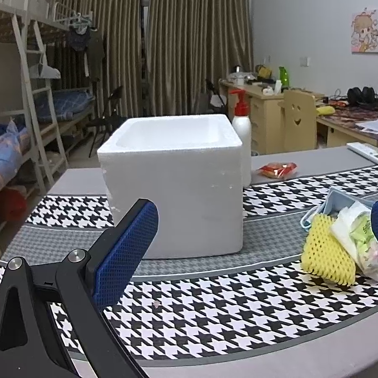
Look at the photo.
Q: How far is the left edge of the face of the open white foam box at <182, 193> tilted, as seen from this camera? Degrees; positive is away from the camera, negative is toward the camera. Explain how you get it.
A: Normal (right, down, forward): (0.00, 0.47, -0.88)
Result: 1
